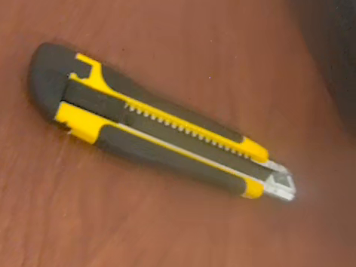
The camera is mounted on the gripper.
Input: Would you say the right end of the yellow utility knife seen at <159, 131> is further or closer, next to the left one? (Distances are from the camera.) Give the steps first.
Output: Ends: right <296, 192>; left <25, 72>
Axis, left to right (right, down, forward): [0.88, 0.36, 0.30]
Result: Further
